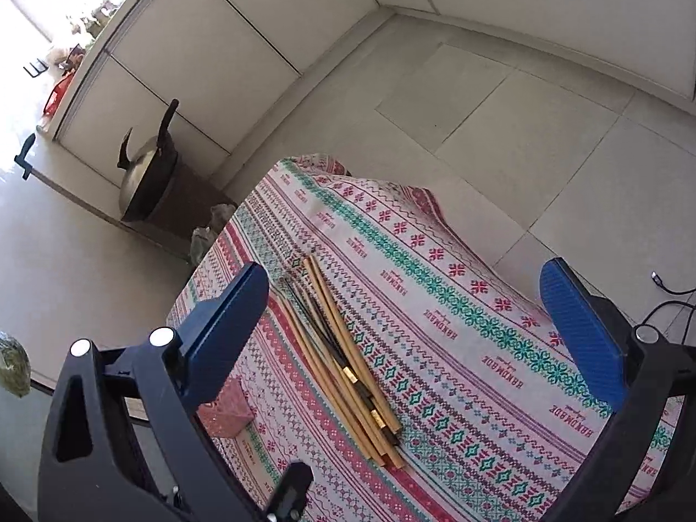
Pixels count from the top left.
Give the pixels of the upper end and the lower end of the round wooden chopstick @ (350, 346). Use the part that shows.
(307, 256) and (399, 431)
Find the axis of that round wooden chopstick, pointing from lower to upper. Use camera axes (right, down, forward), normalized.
(-0.37, -0.67, 0.64)
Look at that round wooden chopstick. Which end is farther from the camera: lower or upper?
upper
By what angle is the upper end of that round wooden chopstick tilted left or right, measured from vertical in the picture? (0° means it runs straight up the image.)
left by 27°
